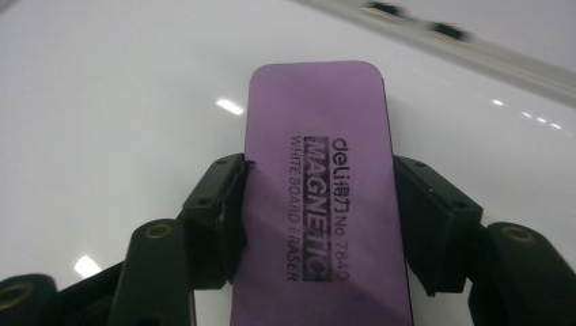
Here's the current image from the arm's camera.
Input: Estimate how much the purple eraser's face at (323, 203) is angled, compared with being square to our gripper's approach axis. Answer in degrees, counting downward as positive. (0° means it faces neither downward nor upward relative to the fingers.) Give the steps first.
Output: Normal (right, down, forward): [-0.08, -0.33, -0.94]
Fingers: [-0.01, -0.31, 0.95]
Result: -37
